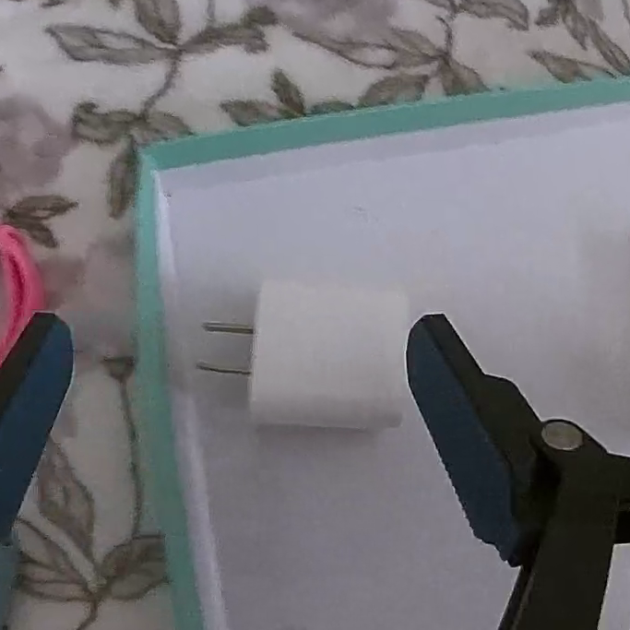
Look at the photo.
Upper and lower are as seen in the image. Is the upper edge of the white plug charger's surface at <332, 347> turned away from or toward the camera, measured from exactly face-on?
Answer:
Away
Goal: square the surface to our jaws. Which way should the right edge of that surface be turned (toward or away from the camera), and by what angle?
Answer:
Turn it 3° away from the camera
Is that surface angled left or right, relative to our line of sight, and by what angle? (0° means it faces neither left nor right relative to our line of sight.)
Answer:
7° right
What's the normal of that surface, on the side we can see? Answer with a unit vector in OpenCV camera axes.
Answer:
[0.09, -0.22, -0.97]
